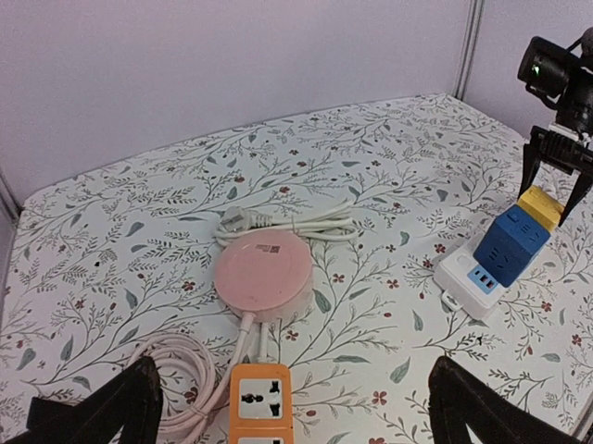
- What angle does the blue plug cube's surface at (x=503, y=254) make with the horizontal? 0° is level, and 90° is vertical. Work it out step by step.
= Normal (right, down, forward): [-0.86, 0.32, -0.39]
Up: [0.02, -0.73, -0.69]
Result: 89 deg
